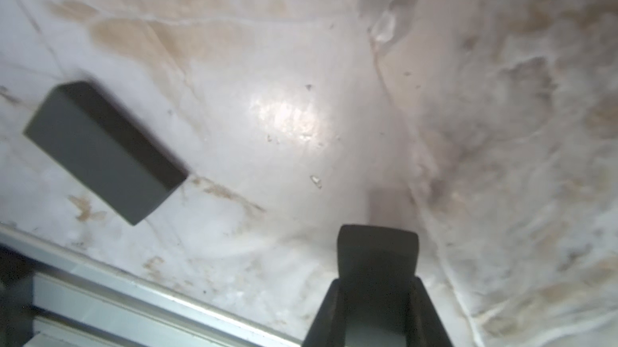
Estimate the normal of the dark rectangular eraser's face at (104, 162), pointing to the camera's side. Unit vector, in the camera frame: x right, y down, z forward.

(-0.25, 0.44, -0.86)

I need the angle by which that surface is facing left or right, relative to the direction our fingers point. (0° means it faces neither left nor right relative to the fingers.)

left by 1 deg

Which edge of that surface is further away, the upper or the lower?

lower

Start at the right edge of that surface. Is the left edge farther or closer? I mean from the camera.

farther

